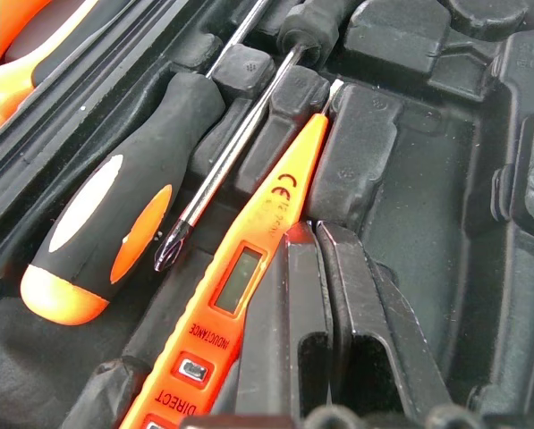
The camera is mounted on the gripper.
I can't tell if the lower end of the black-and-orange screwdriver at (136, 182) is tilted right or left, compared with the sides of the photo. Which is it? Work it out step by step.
Ends: lower (42, 316); upper (221, 62)
Result: left
